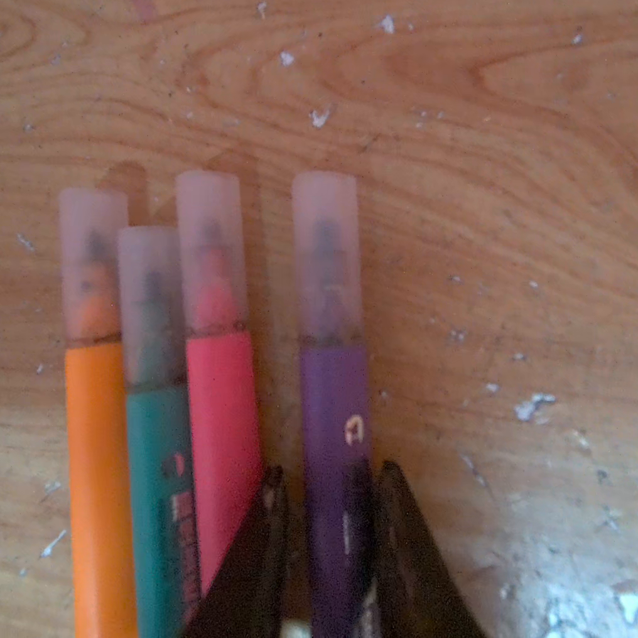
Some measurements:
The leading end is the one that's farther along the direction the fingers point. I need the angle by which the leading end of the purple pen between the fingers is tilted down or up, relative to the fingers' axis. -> up by 52°
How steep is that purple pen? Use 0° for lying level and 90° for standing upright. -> 7°
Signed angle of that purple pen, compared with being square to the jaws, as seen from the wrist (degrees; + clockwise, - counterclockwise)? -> -2
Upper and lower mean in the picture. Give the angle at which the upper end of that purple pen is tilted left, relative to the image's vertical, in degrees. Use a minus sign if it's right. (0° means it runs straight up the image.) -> 2
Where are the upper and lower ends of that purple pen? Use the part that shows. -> [326, 171] and [345, 637]
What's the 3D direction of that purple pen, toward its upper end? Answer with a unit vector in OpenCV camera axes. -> x=-0.04, y=-1.00, z=0.05
